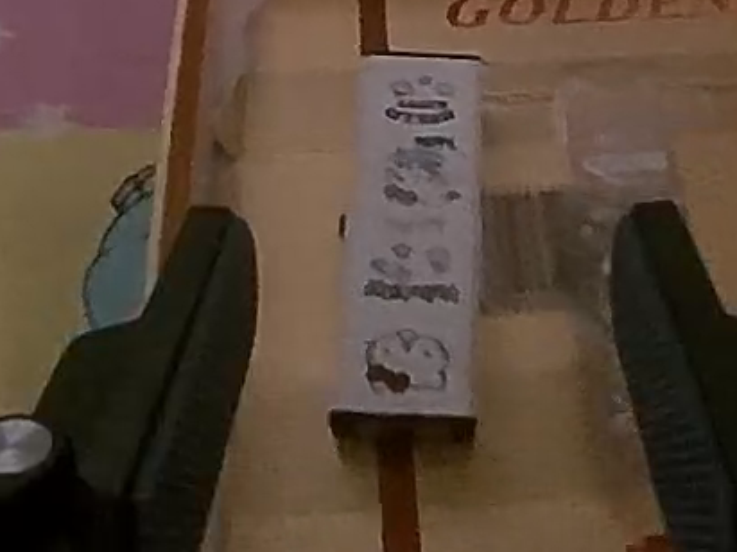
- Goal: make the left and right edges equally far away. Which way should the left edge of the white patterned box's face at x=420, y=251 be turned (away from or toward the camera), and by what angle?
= 0°
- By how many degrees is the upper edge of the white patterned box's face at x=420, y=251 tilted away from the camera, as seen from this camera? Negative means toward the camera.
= 28
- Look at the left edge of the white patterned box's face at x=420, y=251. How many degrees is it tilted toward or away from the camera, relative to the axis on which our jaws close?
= 0°
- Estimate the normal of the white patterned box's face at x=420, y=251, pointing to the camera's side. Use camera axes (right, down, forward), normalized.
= [-0.03, -0.44, -0.90]
